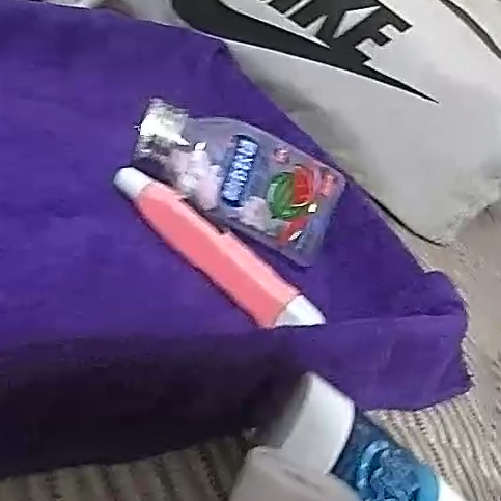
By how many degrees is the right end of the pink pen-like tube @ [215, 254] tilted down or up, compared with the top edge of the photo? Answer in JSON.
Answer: {"direction": "down", "degrees": 40}
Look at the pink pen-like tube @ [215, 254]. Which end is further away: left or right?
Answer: The left end.
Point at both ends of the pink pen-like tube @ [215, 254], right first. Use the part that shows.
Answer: [310, 337] and [115, 176]
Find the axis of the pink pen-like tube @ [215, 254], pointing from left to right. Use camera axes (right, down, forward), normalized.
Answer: (0.77, 0.60, -0.20)
